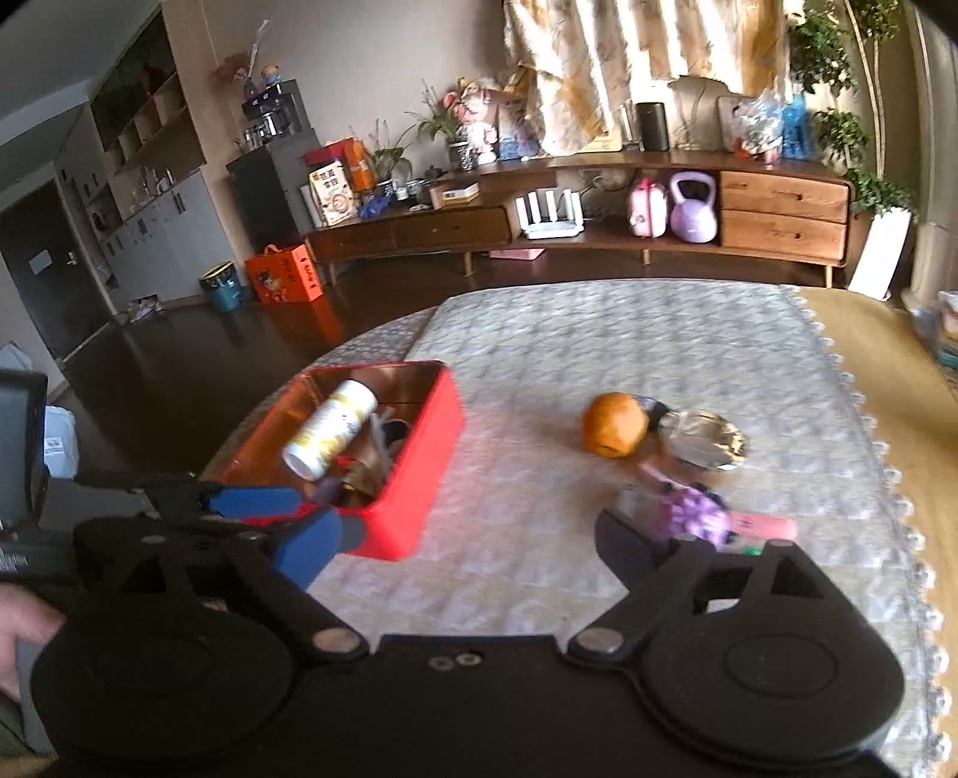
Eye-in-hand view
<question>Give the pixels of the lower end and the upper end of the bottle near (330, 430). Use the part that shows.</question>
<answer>(295, 474) and (366, 387)</answer>
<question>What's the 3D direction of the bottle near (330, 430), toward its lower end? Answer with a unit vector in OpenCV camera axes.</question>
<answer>(-0.40, 0.64, -0.66)</answer>
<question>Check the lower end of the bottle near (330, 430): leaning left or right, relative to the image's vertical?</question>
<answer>Left</answer>
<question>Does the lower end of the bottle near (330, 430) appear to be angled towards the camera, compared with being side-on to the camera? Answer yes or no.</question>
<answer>Yes</answer>
